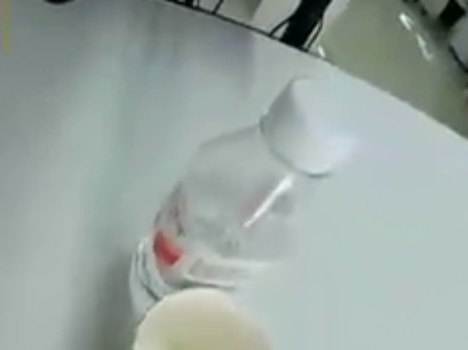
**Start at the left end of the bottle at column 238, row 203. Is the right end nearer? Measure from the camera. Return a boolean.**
True

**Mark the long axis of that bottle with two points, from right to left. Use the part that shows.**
column 338, row 102 and column 132, row 301

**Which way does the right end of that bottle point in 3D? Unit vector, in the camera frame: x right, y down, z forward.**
x=0.56, y=-0.59, z=-0.57

